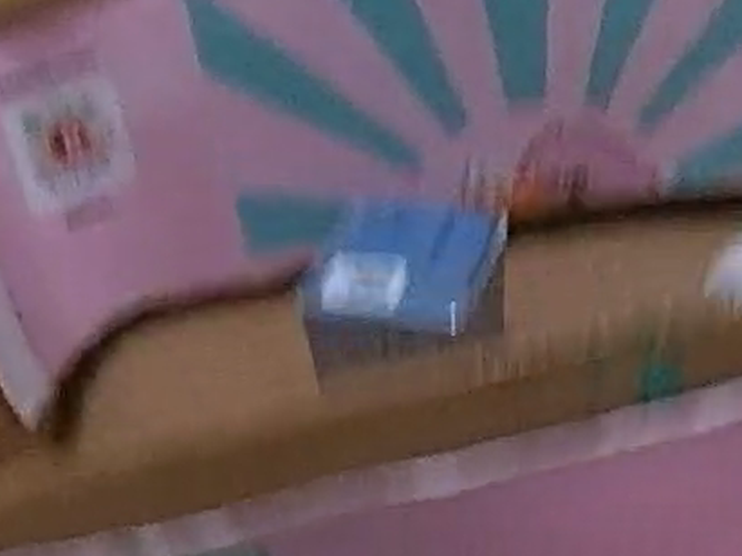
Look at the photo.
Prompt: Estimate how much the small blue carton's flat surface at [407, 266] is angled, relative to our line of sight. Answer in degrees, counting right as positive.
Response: -7

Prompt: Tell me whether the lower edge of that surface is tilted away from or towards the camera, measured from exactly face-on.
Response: Towards

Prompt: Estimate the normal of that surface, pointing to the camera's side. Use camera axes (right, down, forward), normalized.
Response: x=-0.10, y=-0.74, z=-0.66

